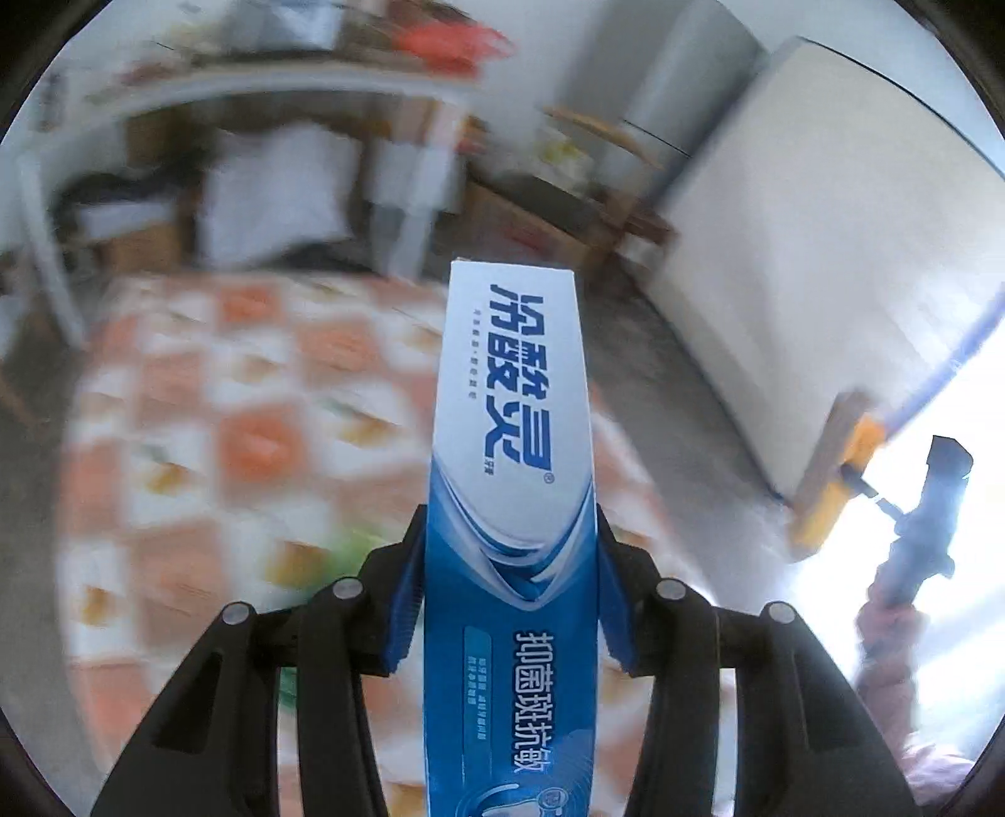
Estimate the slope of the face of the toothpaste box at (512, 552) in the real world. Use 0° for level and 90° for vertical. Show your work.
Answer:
Normal (right, down, forward): (0.10, -0.48, -0.87)
Up: (0.34, -0.59, -0.73)
Result: 17 degrees.
